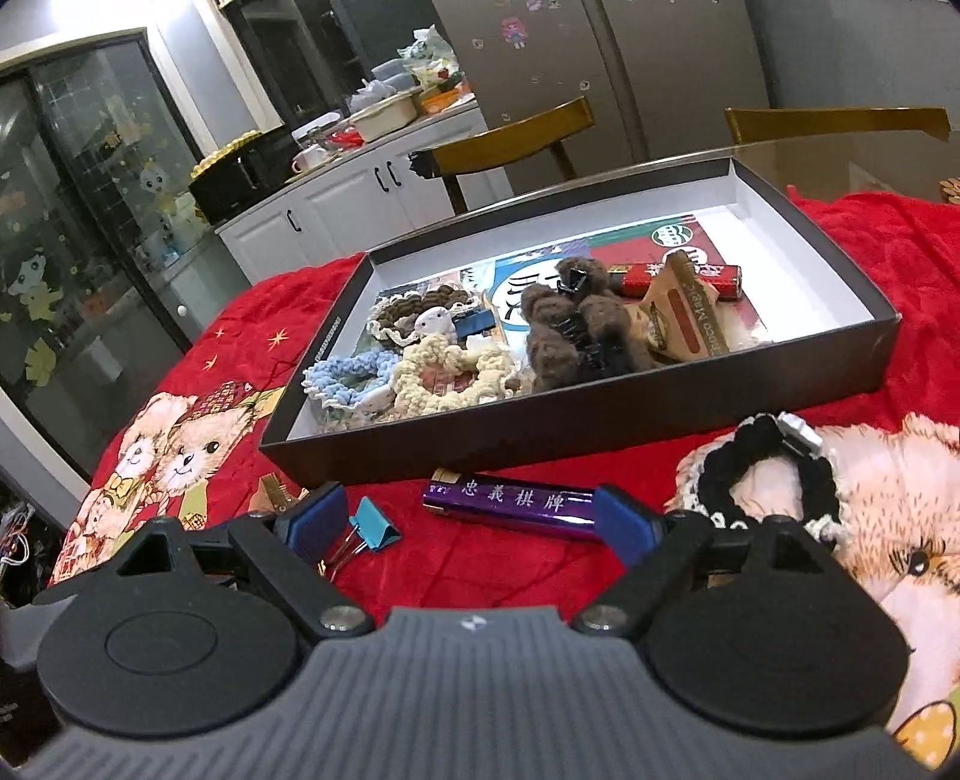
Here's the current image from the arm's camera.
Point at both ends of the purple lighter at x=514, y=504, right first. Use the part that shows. x=605, y=516 and x=423, y=489
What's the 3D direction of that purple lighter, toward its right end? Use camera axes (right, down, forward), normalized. x=0.86, y=0.02, z=-0.51
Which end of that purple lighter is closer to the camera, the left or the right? the right end
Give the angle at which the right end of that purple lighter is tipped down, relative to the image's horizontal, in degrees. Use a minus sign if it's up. 9
